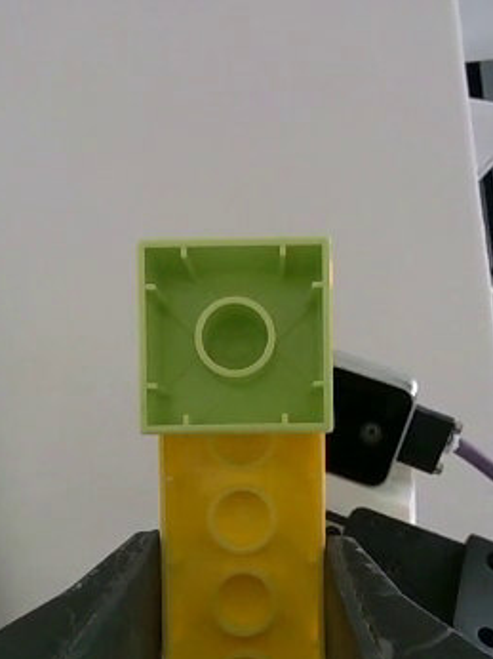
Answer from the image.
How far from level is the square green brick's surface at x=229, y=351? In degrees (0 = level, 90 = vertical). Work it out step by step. Normal (right, down, forward): [-0.02, -0.23, -0.97]
Up: [0.99, -0.16, 0.06]
Result: 87 degrees
